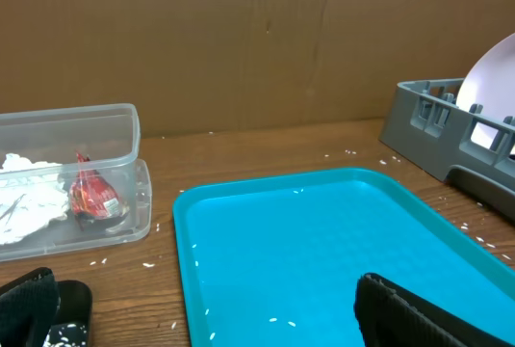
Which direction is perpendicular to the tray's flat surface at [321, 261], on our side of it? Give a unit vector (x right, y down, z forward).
x=0.06, y=-0.86, z=-0.51

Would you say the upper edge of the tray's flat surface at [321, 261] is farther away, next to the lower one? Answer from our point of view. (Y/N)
Y

